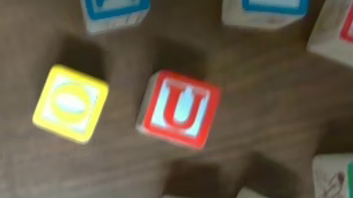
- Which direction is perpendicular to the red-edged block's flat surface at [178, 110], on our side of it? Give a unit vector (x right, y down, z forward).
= [0.19, -0.04, -0.98]
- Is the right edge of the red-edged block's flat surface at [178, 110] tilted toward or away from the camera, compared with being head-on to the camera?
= Away.
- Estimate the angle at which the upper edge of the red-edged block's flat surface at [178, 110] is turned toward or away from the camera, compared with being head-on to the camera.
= Away by 1 degree.
